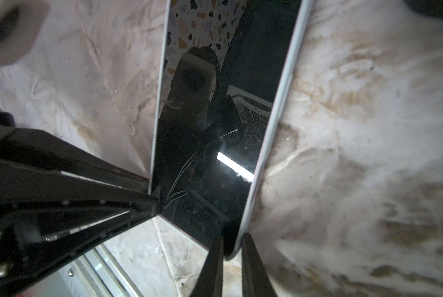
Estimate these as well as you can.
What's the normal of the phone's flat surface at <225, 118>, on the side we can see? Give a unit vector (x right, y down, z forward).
[-0.49, 0.10, -0.86]
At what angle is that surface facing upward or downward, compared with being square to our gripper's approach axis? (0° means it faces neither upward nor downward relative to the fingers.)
up by 21 deg
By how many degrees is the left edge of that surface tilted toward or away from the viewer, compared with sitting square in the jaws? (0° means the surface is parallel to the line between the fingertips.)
away by 26 deg
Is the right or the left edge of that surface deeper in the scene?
left
